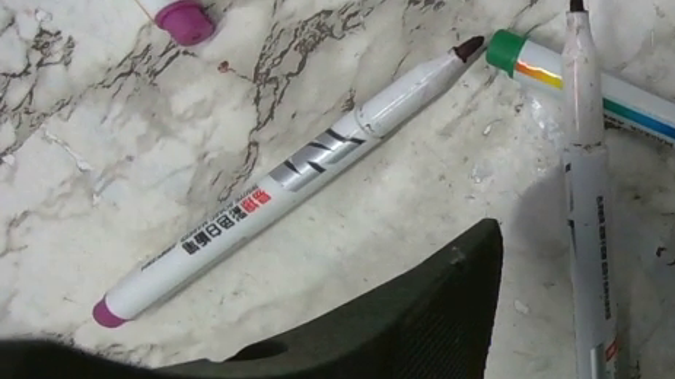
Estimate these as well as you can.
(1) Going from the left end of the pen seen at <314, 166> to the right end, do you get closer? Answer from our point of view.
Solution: Yes
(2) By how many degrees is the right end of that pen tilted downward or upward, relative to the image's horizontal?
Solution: Up by 37 degrees
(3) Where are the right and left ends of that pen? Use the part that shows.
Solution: <482, 39> and <102, 326>
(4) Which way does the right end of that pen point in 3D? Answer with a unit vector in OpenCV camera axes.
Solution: x=0.66, y=-0.52, z=-0.54
